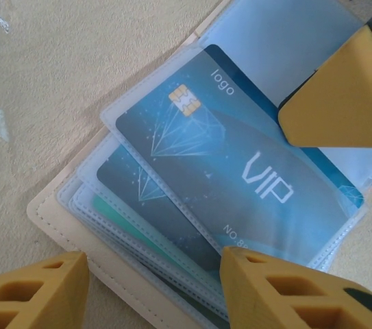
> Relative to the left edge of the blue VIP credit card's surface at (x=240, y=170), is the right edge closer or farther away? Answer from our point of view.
farther away
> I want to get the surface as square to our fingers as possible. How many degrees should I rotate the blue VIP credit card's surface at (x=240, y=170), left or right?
turn it 8 degrees left
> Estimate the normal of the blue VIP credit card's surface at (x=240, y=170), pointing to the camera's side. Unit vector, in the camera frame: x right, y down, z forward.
[0.24, -0.12, -0.96]
